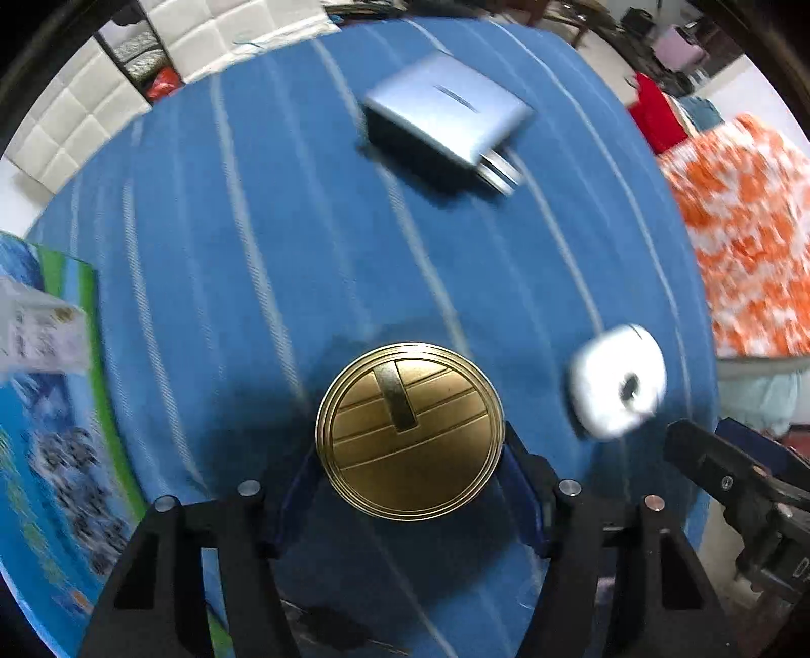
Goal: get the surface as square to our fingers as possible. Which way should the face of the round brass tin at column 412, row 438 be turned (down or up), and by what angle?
turn it down by 21°
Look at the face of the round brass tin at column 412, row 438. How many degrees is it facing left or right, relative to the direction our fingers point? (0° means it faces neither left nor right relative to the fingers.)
right by 3°
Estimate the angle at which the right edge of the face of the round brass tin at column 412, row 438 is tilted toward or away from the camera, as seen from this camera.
away from the camera by 5°
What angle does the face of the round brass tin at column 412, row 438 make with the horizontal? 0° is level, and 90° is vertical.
5°
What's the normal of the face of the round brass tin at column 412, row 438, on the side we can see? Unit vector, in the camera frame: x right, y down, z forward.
[0.06, -0.14, -0.99]
